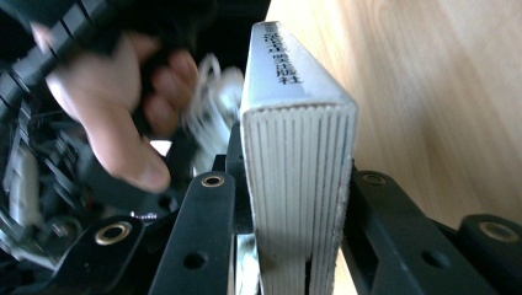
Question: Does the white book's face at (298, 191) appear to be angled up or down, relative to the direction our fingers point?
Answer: down

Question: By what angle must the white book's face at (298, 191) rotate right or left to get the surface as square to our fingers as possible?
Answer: turn it right by 1°

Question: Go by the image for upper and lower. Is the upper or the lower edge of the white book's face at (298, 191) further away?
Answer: lower

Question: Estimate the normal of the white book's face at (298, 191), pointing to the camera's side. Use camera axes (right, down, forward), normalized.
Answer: (-0.02, 0.48, -0.88)

